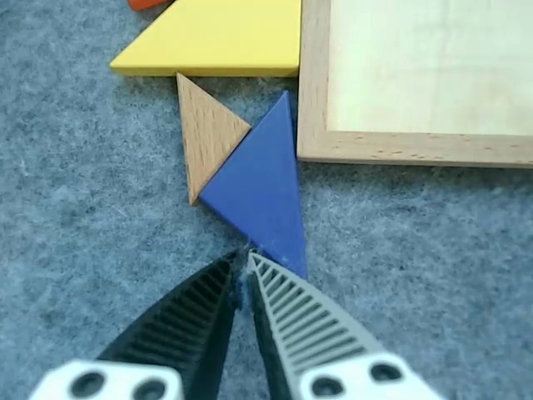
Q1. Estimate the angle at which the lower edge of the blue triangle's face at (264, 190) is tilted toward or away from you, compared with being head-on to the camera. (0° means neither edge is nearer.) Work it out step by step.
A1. Normal (right, down, forward): [-0.06, -0.09, -0.99]
Result: toward me by 7 deg

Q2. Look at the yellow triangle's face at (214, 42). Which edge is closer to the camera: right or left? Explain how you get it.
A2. Normal (right, down, forward): [-0.09, -0.09, -0.99]
Result: the right edge

